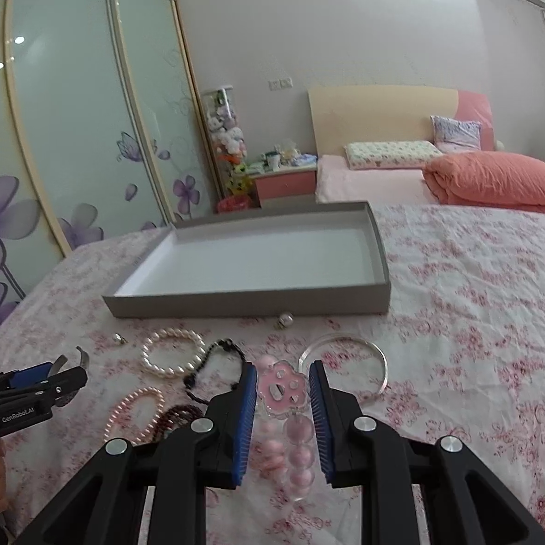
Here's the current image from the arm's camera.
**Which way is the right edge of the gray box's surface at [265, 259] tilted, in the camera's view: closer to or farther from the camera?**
Closer

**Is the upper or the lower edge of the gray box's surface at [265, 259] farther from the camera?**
Upper

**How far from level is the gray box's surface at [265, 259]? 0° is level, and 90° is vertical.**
2 deg

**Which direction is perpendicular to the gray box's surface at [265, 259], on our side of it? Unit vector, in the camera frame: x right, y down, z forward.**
(-0.20, -0.81, -0.55)

